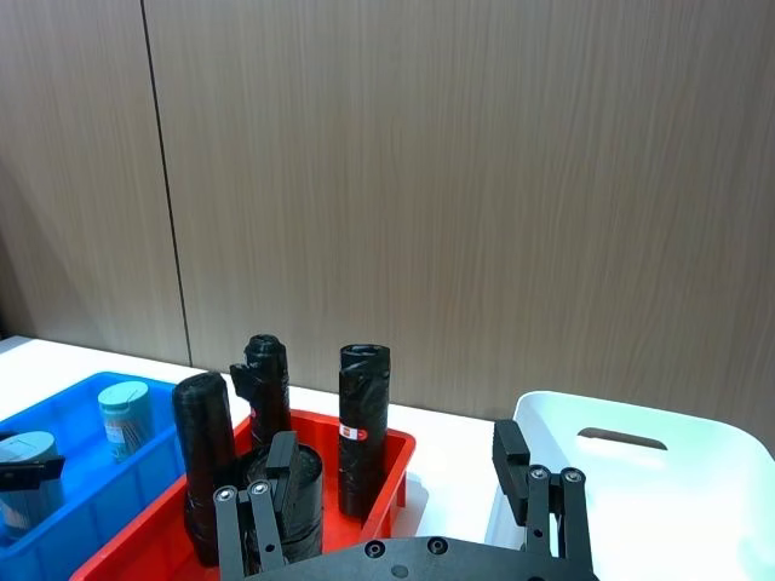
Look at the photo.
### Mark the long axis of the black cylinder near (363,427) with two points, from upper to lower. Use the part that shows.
(366,345) and (360,517)

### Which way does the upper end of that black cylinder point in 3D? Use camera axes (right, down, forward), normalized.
x=0.04, y=-0.98, z=-0.18

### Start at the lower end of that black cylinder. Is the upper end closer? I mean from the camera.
yes

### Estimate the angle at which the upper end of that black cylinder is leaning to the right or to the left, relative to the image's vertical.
right by 2°

